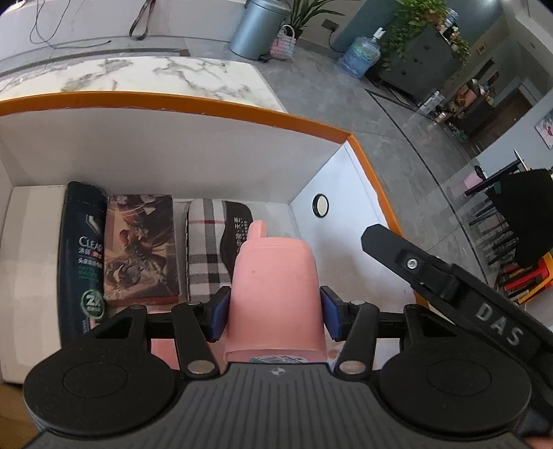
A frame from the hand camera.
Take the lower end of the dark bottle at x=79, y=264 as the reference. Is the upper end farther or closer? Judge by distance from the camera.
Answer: Farther
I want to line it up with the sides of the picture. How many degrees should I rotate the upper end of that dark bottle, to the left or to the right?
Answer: Turn it left by 3°
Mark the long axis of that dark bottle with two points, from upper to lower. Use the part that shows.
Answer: x=90, y=184 and x=81, y=345
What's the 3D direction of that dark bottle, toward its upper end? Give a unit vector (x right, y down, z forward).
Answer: (-0.22, -0.88, 0.43)
